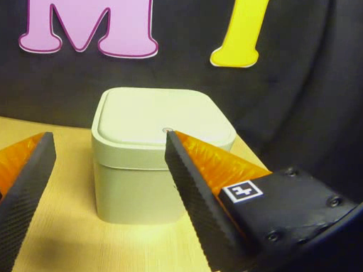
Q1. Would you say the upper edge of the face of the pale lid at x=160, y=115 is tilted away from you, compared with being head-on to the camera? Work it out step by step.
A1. Normal (right, down, forward): (0.16, -0.79, -0.60)
Result: Yep

